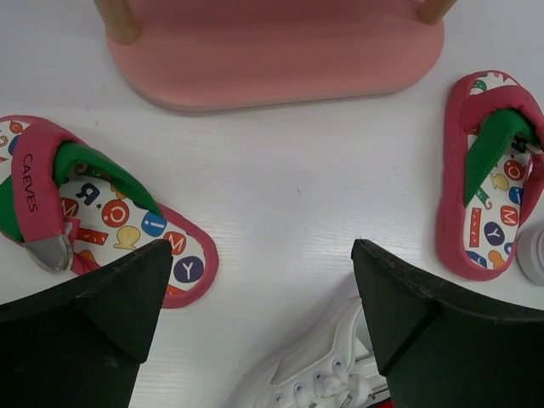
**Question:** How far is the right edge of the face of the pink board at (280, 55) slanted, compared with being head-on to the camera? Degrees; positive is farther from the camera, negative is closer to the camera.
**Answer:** 12

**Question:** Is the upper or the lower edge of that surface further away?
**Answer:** upper

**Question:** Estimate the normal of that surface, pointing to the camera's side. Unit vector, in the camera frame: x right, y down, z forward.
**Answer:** [0.15, -0.14, -0.98]

